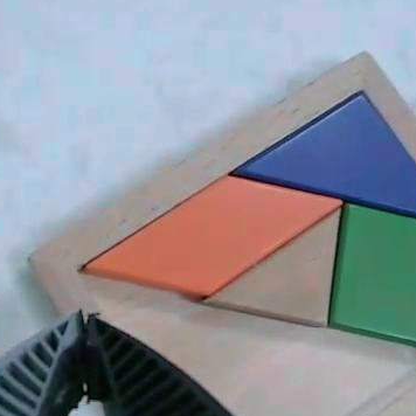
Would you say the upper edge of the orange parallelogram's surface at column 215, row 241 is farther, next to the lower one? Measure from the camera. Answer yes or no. yes
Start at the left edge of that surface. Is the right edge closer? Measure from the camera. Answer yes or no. no
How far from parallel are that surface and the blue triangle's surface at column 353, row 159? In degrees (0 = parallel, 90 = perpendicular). 1°
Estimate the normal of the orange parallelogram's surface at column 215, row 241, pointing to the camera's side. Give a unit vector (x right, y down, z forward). [0.23, -0.23, -0.94]
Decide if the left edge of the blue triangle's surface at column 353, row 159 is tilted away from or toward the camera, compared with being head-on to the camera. toward the camera
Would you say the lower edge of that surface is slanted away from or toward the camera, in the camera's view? toward the camera
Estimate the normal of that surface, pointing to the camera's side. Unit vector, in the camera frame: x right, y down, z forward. [0.24, -0.25, -0.94]
